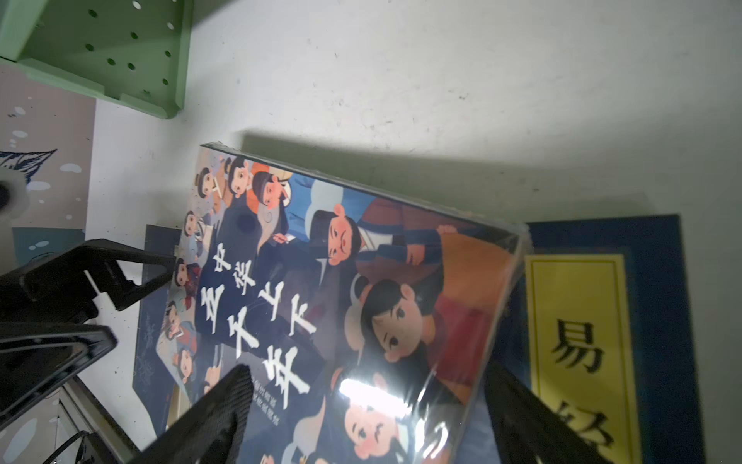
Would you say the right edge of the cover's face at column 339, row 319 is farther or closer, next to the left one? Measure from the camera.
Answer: Closer.
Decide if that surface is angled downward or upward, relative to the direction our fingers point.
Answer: Upward.
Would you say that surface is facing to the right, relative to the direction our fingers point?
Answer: Nope.
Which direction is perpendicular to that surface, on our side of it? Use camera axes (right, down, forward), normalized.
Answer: x=-0.52, y=-0.06, z=-0.85
